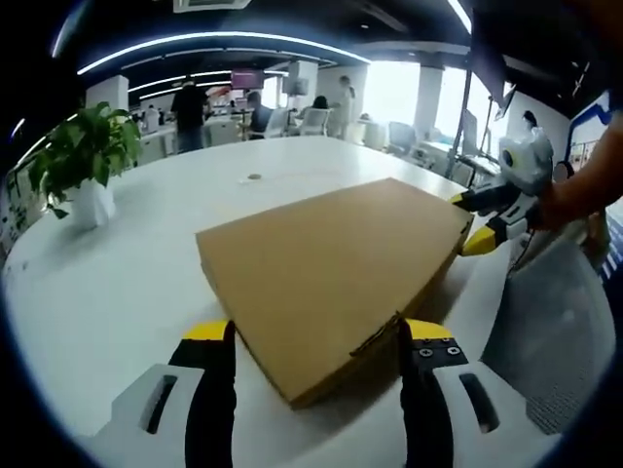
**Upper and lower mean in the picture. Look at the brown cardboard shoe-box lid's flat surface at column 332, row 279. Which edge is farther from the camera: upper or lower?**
Upper.

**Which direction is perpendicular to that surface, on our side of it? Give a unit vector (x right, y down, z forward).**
[0.05, -0.82, -0.57]

